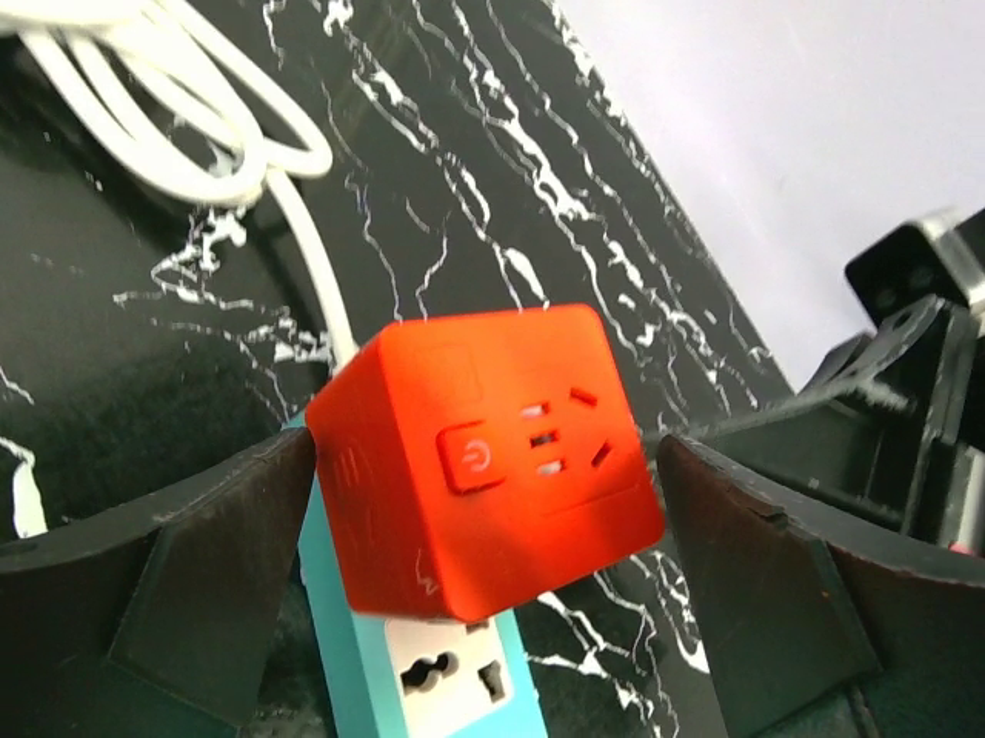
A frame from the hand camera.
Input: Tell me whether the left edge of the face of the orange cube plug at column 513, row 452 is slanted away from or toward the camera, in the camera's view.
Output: toward
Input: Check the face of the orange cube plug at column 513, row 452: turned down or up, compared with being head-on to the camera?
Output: up
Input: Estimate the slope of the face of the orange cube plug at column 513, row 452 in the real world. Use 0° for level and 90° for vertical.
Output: 6°
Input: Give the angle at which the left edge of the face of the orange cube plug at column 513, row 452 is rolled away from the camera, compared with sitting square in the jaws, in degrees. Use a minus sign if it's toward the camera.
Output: -27
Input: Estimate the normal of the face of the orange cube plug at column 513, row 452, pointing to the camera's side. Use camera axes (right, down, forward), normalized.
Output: (0.46, -0.28, -0.84)
